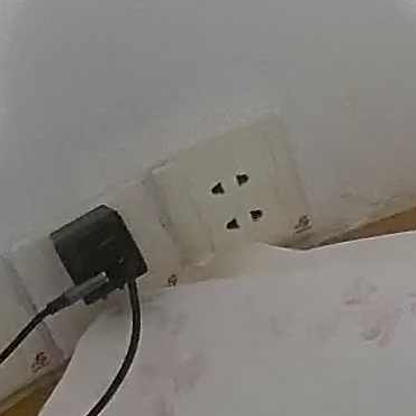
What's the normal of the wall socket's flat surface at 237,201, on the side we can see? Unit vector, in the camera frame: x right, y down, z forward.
[0.26, 0.03, -0.96]
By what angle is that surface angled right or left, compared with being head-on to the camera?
Right by 17 deg.
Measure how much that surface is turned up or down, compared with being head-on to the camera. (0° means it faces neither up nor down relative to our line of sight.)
Down by 2 deg.
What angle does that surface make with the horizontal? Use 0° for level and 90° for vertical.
85 deg.
